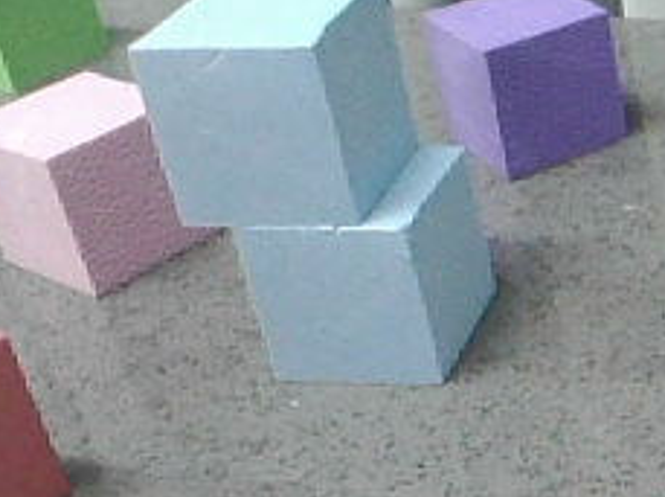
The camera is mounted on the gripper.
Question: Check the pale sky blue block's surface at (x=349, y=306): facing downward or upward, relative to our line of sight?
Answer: Downward

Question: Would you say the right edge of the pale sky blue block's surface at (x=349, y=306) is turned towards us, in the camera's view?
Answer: Yes

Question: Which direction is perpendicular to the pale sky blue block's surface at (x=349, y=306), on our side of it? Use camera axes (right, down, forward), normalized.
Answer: [-0.37, 0.51, -0.77]

